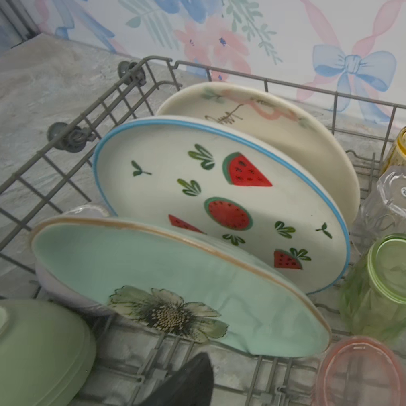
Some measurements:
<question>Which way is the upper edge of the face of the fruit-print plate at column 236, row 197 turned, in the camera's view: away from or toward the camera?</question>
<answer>toward</answer>
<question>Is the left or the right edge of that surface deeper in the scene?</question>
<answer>left</answer>
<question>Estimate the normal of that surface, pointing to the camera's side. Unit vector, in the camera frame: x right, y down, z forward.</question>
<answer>(-0.47, 0.71, -0.53)</answer>
